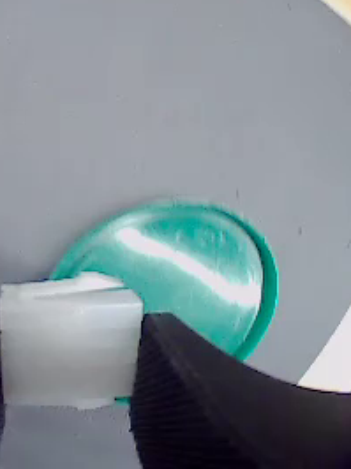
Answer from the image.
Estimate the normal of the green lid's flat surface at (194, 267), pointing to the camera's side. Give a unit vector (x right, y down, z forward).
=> [0.27, 0.14, -0.95]
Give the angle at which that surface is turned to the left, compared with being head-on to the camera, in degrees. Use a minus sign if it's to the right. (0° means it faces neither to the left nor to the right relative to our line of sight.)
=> -19
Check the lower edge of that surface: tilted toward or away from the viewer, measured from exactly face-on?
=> away
